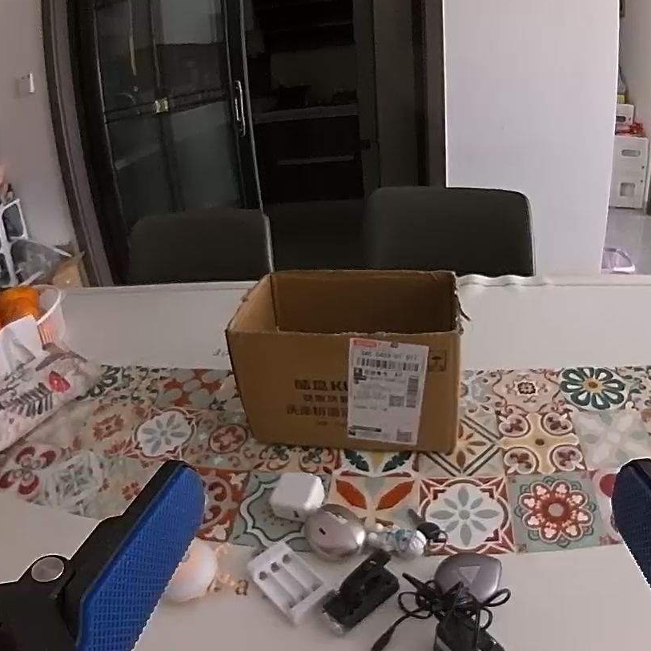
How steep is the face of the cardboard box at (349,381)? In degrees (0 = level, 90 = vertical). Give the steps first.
Normal (right, down, forward): [-0.24, 0.50, -0.83]
Up: [-0.12, -0.86, -0.50]
Result: 89 degrees

